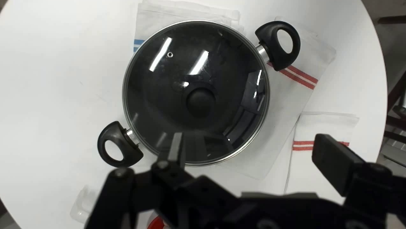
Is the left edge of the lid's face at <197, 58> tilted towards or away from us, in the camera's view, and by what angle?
0°.
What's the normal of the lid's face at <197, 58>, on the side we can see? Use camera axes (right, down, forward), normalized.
[0.02, 0.17, -0.99]
